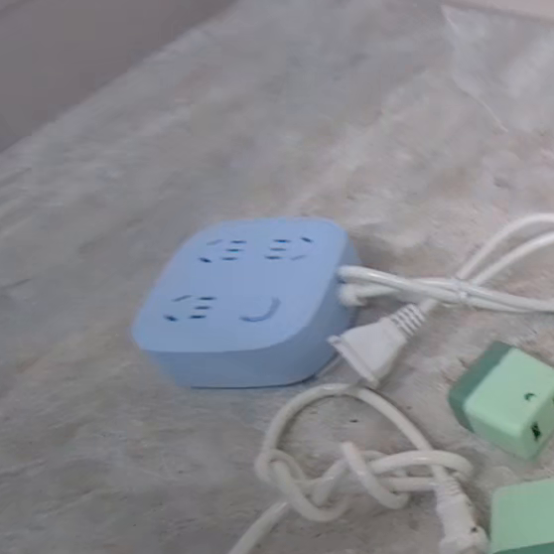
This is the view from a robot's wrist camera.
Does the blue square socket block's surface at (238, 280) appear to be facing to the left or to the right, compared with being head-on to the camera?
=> left
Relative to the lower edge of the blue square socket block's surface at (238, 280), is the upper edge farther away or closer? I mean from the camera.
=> farther away
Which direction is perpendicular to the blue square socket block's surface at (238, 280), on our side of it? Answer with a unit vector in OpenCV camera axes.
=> (-0.44, -0.71, -0.55)
